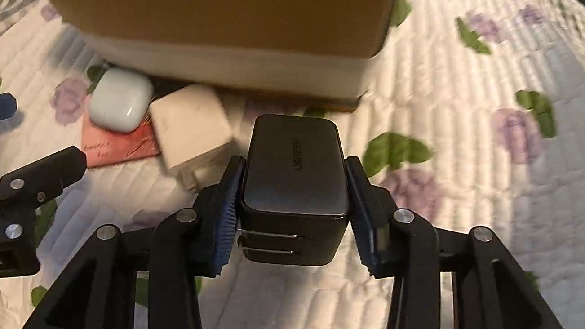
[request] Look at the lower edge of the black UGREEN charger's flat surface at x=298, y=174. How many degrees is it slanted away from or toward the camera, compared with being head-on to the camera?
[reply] toward by 41 degrees
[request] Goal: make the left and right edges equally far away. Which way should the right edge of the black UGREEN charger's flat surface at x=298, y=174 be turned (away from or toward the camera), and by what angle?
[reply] turn it toward the camera by 3 degrees
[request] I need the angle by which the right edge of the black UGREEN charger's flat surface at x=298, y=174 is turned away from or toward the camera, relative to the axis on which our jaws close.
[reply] away by 1 degree
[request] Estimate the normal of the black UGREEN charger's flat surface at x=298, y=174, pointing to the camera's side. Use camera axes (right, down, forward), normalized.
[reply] [0.03, -0.68, -0.74]
